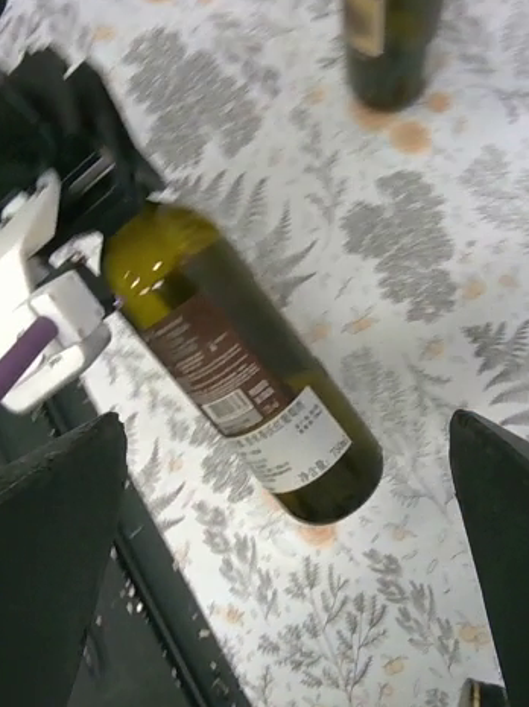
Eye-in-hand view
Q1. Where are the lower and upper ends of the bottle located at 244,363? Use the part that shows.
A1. 354,510 and 132,213

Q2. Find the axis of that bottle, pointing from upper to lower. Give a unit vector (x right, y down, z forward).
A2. x=0.58, y=0.79, z=0.22

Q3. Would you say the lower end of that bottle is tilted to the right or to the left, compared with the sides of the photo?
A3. Right

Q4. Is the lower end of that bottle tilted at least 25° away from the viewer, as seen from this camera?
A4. Nope

